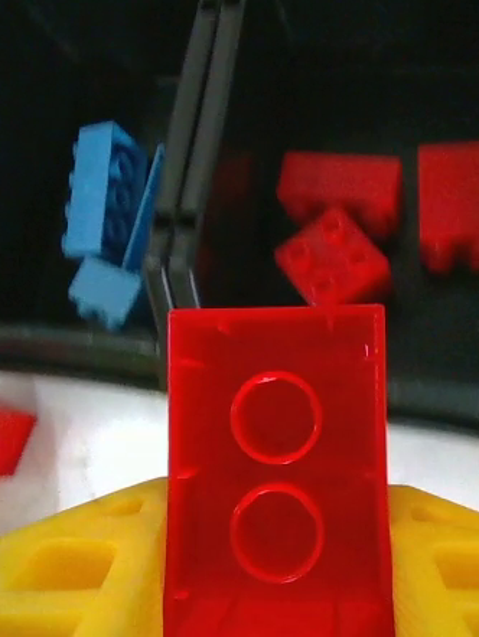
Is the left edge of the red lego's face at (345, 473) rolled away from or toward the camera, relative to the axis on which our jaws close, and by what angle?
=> 10° away
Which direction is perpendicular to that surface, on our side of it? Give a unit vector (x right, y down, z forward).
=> [-0.25, -0.14, -0.96]
